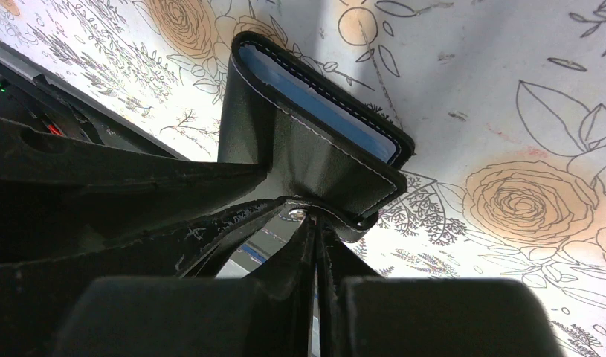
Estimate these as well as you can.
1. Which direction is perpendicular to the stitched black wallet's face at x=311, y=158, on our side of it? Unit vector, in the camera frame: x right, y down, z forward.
(-0.51, 0.64, -0.57)
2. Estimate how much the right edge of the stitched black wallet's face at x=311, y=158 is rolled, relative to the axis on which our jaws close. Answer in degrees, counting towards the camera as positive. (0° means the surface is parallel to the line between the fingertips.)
29
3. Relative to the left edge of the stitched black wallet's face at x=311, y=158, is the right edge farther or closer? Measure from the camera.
Closer
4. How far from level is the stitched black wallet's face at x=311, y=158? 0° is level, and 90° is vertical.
4°
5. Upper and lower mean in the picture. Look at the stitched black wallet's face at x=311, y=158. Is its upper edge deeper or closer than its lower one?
Closer
